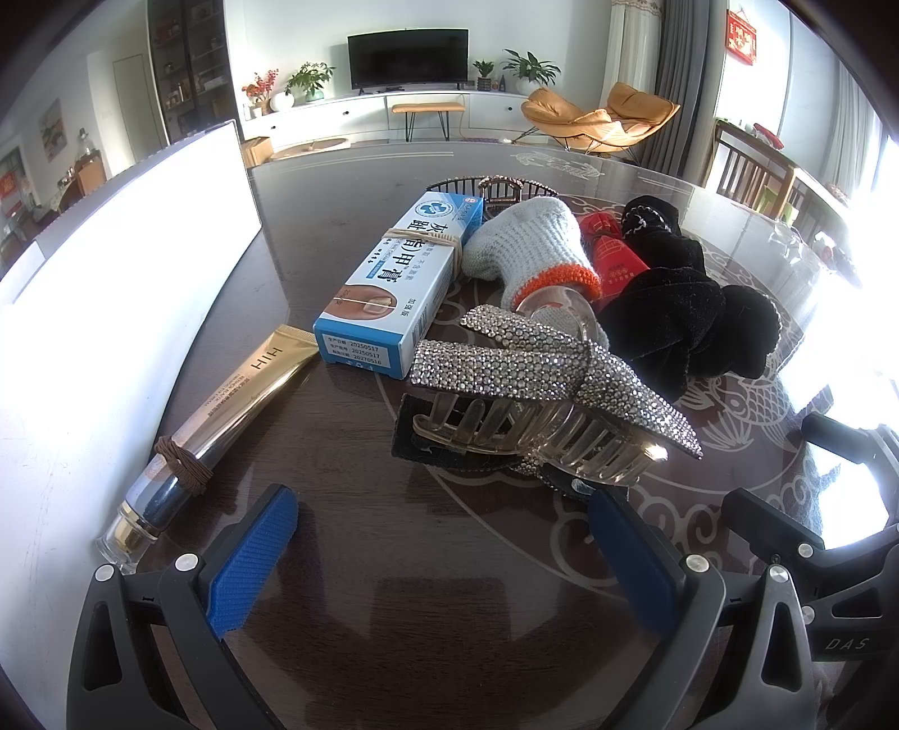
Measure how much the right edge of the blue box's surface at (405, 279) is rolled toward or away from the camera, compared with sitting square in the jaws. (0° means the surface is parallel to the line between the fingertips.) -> 0 deg
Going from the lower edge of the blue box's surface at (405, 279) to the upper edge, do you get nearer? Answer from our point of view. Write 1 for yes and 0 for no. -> 0
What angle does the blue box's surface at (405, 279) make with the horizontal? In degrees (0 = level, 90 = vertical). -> 2 deg
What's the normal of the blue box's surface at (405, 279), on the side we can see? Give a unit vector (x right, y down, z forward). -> x=0.04, y=-0.61, z=-0.79
